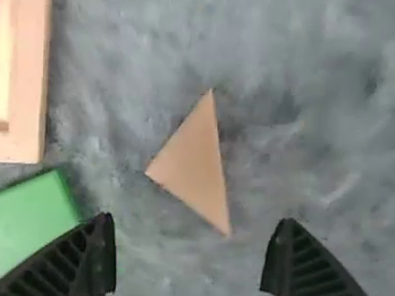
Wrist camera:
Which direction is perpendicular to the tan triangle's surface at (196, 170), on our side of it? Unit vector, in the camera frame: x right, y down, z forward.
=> [0.14, 0.13, -0.98]
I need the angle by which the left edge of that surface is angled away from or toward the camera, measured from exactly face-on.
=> 8° toward
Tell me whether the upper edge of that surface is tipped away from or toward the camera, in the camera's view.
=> toward
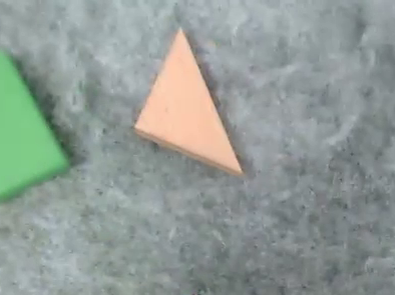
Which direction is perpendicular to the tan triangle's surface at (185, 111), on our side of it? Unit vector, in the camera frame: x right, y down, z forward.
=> [0.07, -0.17, -0.98]
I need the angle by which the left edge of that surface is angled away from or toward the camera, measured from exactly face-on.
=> 3° toward
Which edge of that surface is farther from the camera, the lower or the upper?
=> upper
